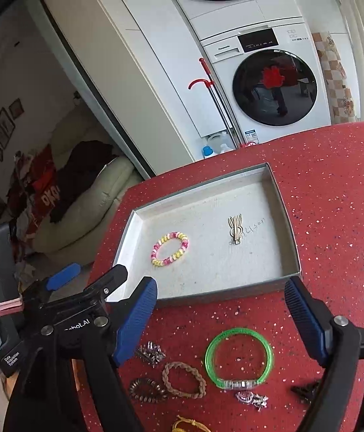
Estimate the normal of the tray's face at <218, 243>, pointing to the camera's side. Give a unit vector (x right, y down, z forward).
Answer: x=-0.50, y=-0.64, z=-0.58
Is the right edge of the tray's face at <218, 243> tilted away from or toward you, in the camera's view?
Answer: toward me
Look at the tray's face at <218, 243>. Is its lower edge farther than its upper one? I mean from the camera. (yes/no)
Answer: no
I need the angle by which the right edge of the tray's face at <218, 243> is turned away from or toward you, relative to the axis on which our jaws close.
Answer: 23 degrees toward me
